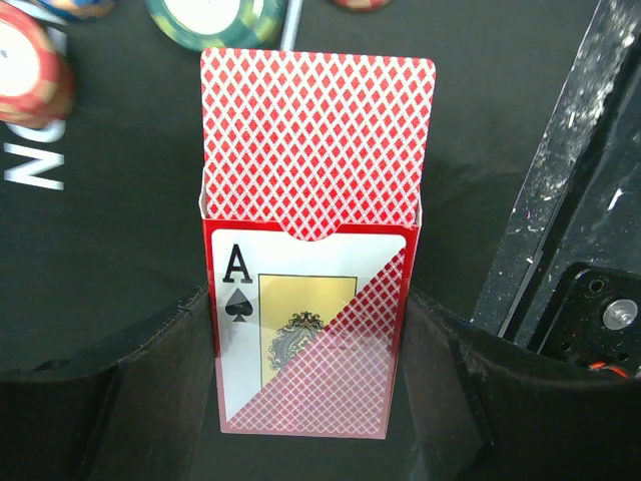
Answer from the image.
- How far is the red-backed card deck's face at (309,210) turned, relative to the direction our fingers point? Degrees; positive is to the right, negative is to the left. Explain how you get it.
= Normal (right, down, forward): x=0.02, y=0.32, z=-0.95
Fingers: x=-0.01, y=-0.76, z=0.65
Result: 0
